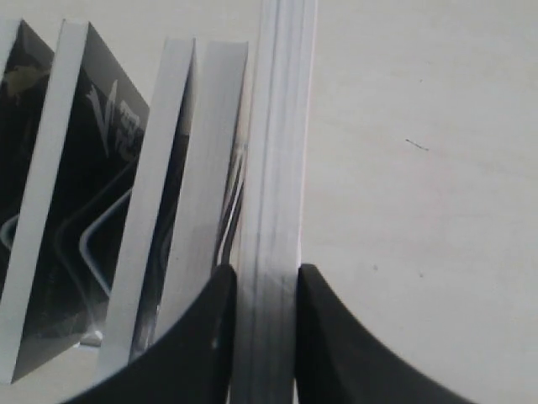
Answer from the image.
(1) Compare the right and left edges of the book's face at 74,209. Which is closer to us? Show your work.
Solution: Normal (right, down, forward): [0.99, 0.13, 0.05]
Result: left
